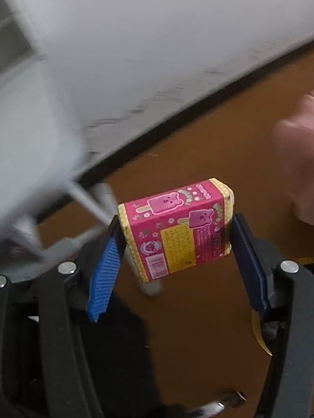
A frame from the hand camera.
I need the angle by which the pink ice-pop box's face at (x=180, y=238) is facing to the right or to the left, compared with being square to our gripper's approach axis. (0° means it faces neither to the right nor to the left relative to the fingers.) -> to the right by 15 degrees
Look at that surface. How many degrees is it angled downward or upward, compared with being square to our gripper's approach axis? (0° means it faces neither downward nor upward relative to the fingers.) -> downward by 3 degrees
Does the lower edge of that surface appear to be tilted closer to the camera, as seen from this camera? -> no
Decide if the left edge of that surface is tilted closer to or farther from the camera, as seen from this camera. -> closer to the camera
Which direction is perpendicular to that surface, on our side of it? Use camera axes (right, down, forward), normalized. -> x=0.18, y=0.47, z=-0.86
